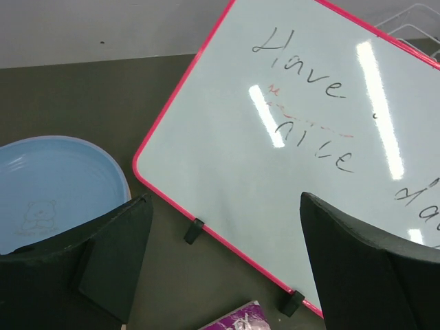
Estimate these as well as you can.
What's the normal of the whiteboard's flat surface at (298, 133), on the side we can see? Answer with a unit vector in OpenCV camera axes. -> [-0.21, 0.03, -0.98]
